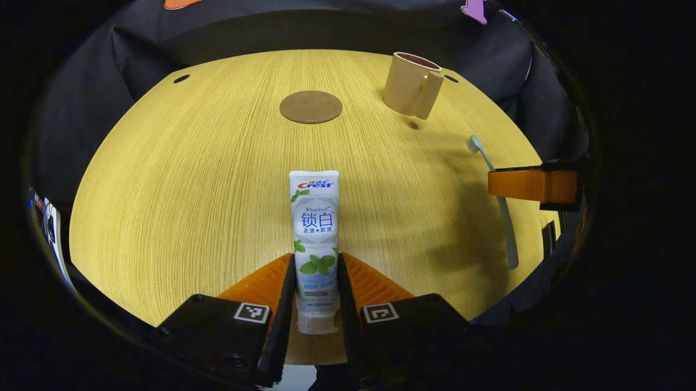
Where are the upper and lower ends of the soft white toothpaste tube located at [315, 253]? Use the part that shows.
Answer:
[313, 170] and [317, 334]
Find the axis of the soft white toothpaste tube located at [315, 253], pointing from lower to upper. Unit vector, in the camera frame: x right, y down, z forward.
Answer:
[-0.03, -1.00, 0.08]
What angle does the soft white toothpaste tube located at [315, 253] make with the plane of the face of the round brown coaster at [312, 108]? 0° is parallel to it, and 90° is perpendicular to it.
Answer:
20°
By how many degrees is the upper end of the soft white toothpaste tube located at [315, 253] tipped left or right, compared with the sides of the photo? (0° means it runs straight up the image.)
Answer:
left by 1°
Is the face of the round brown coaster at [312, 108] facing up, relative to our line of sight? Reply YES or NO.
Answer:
YES
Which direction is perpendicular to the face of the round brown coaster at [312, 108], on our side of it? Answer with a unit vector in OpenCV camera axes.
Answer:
[0.17, -0.42, -0.89]
